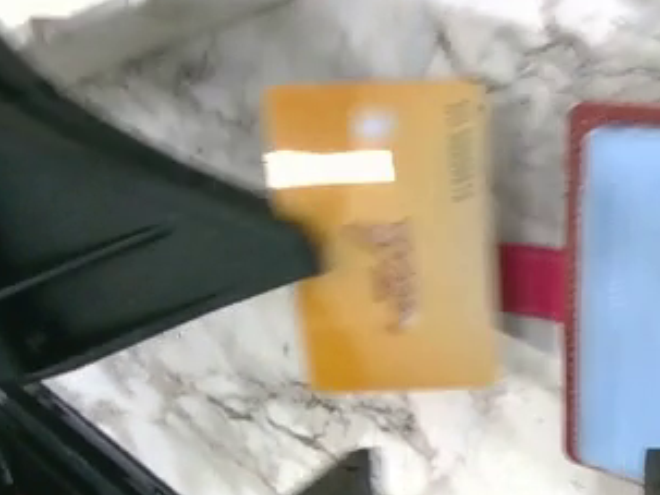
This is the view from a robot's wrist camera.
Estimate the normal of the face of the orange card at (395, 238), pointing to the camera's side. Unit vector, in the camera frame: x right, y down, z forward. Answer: (-0.19, 0.33, -0.93)
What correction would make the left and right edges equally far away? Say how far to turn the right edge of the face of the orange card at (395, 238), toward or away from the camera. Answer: Turn it away from the camera by 8 deg
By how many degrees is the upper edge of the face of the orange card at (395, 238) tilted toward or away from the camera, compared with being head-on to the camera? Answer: Toward by 18 deg
